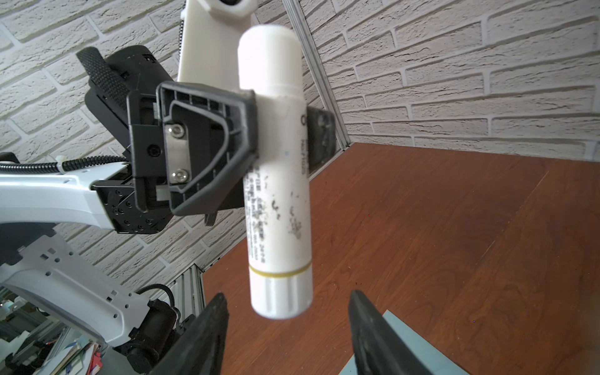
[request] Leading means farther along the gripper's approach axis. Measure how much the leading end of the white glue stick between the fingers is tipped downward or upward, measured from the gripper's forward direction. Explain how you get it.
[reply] Ends: upper (275, 25); lower (280, 319)
Axis, lower to upper (right, down, forward): (0.00, -0.98, -0.21)
Fingers: (-0.06, -0.47, 0.88)
Result: upward by 74°
